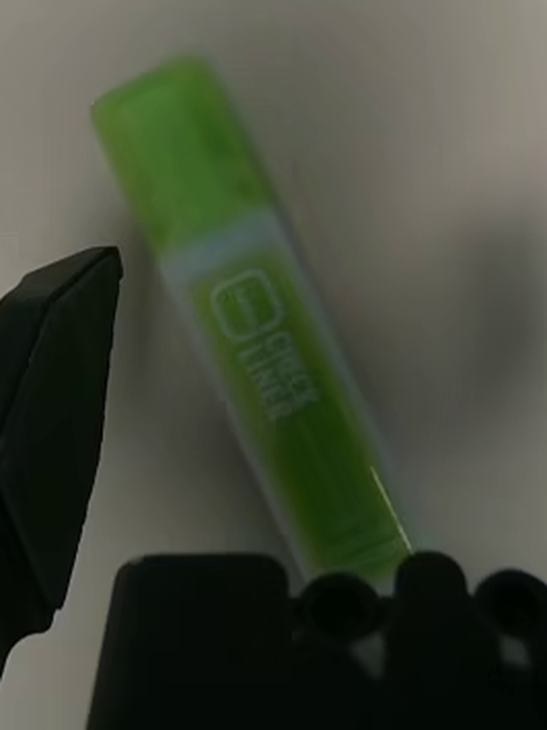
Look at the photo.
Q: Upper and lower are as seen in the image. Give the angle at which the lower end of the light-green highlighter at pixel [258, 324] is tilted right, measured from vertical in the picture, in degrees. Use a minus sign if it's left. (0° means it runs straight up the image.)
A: 23
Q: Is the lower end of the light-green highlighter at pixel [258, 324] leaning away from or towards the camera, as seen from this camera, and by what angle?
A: 4° towards.
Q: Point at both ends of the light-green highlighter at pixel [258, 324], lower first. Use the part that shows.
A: [371, 594] and [152, 67]
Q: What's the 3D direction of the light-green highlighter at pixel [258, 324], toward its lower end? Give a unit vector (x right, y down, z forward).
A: (0.39, 0.92, -0.01)
